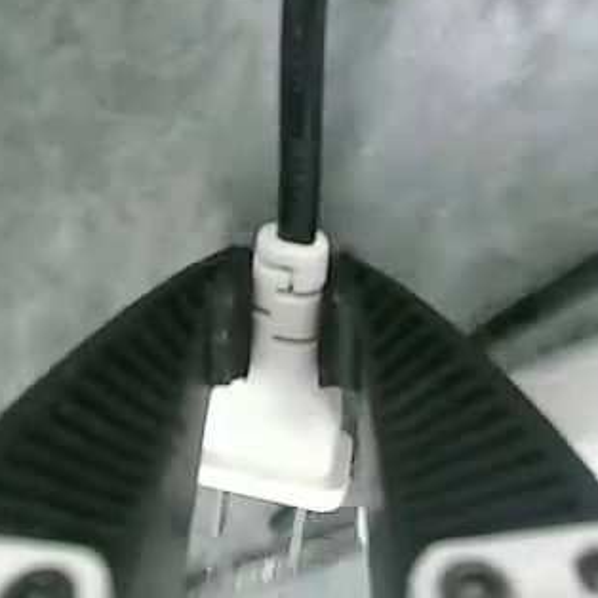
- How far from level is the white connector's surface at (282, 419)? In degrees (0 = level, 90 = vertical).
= 8 degrees
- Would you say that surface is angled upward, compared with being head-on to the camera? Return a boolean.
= false
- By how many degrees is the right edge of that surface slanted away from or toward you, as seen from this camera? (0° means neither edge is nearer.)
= 5 degrees toward me
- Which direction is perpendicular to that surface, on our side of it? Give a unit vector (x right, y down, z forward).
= [-0.05, 0.51, -0.86]
